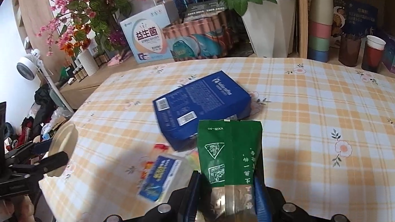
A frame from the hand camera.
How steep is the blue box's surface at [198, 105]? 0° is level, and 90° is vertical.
2°
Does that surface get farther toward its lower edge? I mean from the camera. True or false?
false
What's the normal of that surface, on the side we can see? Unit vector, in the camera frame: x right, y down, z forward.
x=-0.30, y=-0.72, z=-0.63
